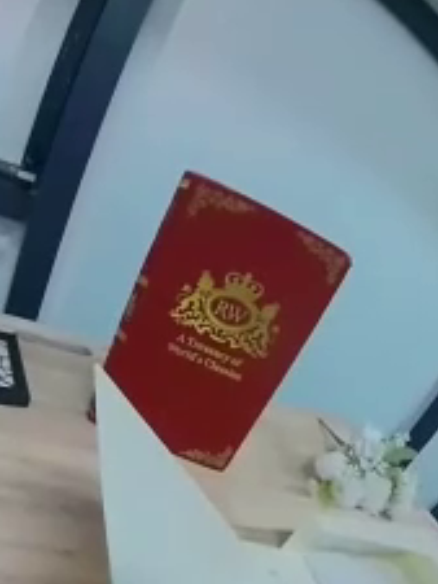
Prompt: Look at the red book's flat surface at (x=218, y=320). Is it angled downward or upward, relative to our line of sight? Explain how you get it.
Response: Normal (right, down, forward): [0.12, 0.20, -0.97]
Result: Downward.

